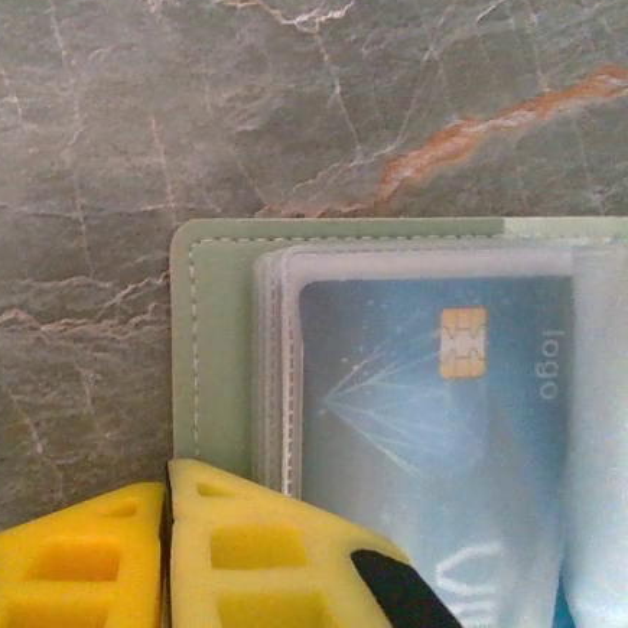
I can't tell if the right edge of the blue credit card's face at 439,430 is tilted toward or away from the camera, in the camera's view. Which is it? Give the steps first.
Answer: Normal (right, down, forward): (0.42, 0.06, -0.91)
Result: Away
